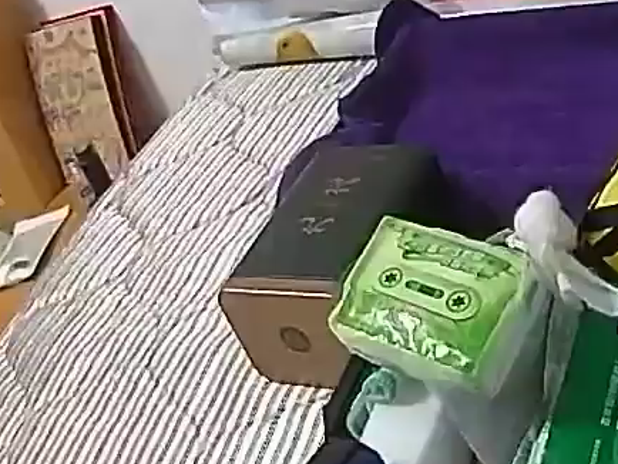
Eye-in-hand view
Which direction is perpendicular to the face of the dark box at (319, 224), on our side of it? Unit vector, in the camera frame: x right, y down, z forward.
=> [-0.38, -0.77, -0.52]
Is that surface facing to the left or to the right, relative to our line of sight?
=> Left
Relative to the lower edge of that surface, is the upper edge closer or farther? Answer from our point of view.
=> Farther
